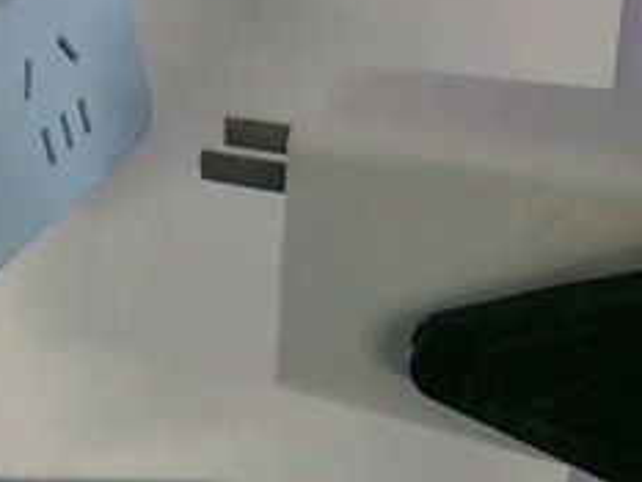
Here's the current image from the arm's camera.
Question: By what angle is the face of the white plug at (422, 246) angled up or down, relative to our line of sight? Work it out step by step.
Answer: Normal (right, down, forward): x=-0.22, y=0.51, z=-0.83
Result: down by 31 degrees

